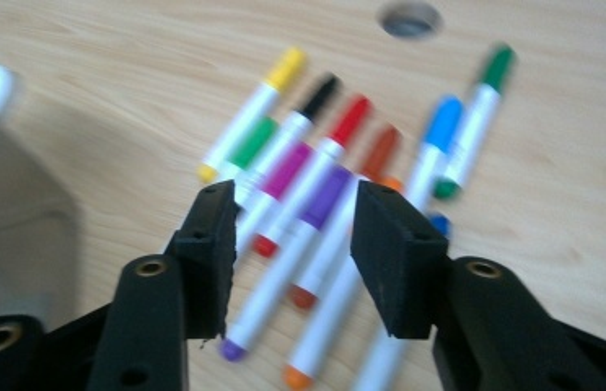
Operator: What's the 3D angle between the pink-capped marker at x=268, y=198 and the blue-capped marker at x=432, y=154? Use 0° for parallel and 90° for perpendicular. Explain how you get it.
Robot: Ends: upper x=305, y=144; lower x=231, y=253
Axis, lower to upper (right, down, forward): [0.51, -0.79, 0.35]
Other ends: upper x=454, y=96; lower x=411, y=208
Other axis, lower to upper: [0.42, -0.83, 0.36]
Result: 6 deg
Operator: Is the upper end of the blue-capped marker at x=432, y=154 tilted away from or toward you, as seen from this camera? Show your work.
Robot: Ends: upper x=454, y=96; lower x=411, y=208
Axis, lower to upper (right, down, forward): [0.42, -0.83, 0.36]
Result: away from me
